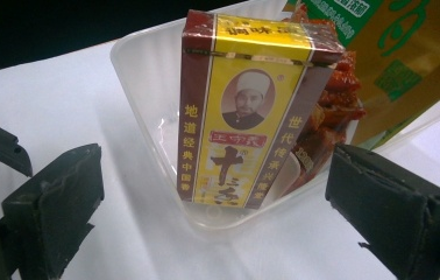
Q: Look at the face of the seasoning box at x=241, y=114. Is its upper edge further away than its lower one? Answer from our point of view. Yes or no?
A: no
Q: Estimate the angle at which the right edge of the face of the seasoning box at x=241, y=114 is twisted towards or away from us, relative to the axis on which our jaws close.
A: towards us by 6 degrees
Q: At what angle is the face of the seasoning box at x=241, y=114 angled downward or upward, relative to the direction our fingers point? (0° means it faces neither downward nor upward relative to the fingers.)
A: downward by 29 degrees
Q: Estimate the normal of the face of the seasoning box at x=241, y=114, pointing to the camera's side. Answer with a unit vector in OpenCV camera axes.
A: x=-0.02, y=0.72, z=-0.69
